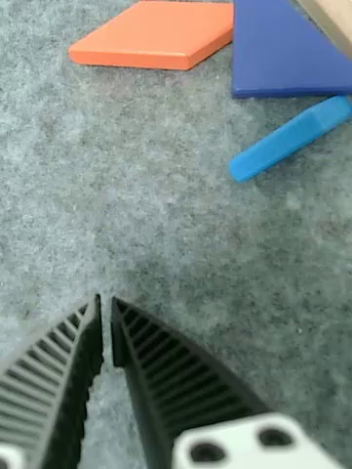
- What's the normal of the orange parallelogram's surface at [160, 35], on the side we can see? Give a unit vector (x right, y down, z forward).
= (-0.07, -0.33, -0.94)
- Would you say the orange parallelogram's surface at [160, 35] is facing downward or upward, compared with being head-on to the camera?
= Up.
